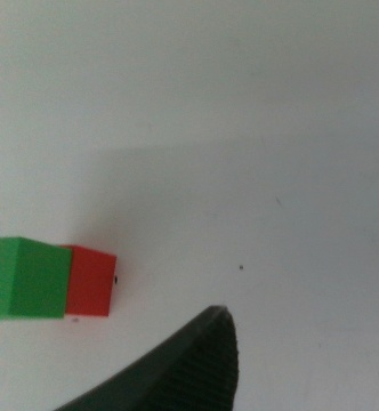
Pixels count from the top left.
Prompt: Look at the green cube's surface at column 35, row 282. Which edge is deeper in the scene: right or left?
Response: The right edge

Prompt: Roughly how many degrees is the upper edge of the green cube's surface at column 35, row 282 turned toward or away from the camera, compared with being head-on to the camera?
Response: Away from the camera by 5 degrees

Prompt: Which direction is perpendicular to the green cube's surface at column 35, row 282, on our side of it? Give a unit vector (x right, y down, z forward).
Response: [0.85, -0.13, -0.51]

